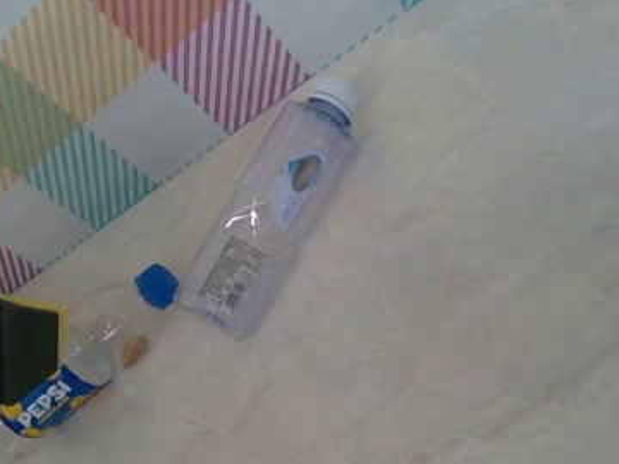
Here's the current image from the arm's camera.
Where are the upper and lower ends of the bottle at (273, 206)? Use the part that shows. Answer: (343, 80) and (208, 323)
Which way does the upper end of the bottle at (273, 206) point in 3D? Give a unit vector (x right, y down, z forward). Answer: (0.45, -0.81, 0.37)
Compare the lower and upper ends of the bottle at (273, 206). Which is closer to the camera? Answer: the lower end
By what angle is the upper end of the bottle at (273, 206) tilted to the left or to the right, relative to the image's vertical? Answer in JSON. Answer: {"direction": "right", "degrees": 29}
